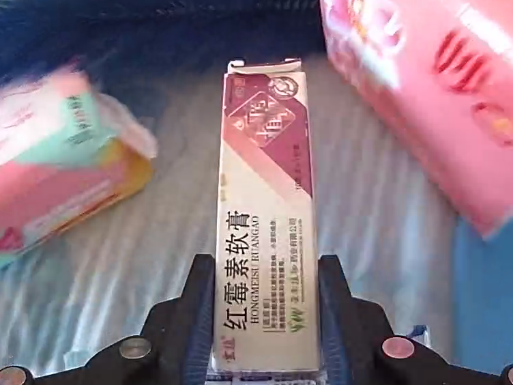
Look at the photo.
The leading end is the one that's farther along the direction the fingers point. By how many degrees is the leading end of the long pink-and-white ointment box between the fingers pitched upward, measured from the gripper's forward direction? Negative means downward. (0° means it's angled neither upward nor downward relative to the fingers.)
52

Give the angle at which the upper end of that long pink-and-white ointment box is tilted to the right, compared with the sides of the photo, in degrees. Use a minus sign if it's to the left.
0

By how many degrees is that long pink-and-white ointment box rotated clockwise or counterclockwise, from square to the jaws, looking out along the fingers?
0°.

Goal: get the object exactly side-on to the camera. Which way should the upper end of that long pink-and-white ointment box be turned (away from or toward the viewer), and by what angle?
Turn it toward the viewer by 18°.

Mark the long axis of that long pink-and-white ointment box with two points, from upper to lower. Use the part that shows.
column 264, row 59 and column 262, row 372

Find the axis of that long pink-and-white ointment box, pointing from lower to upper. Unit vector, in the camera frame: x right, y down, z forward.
[0.01, -0.95, 0.32]

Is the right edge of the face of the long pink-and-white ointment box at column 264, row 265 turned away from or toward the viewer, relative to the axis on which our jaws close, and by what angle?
Toward the viewer by 1°.

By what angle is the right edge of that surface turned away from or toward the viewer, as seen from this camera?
Toward the viewer by 1°.

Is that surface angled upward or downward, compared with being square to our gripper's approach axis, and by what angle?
Upward by 37°.

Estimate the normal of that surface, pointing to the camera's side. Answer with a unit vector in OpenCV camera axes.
[-0.04, -0.30, -0.95]

